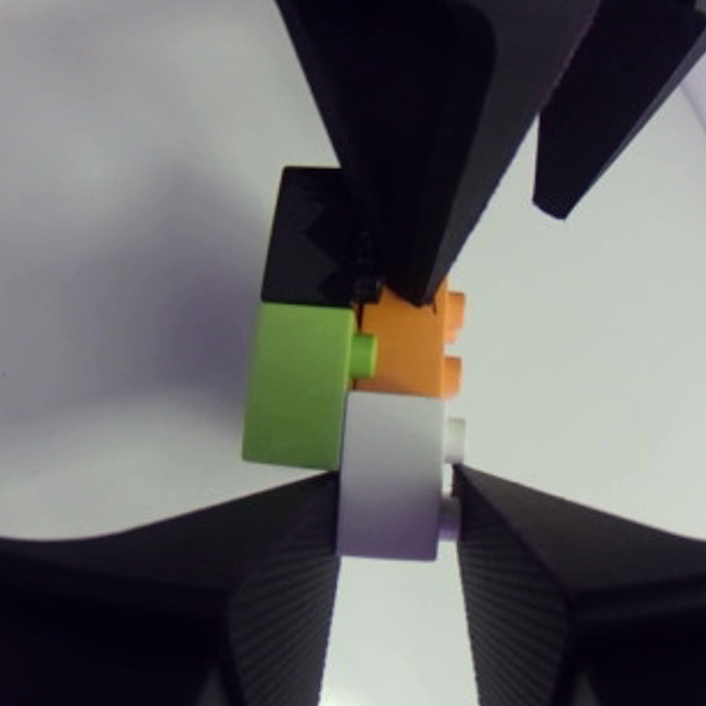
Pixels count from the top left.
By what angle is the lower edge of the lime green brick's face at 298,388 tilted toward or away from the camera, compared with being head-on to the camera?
toward by 3°

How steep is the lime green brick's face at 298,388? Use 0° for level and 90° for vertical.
32°

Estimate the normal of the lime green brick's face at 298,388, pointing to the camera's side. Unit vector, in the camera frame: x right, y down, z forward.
(-0.04, -0.13, -0.99)

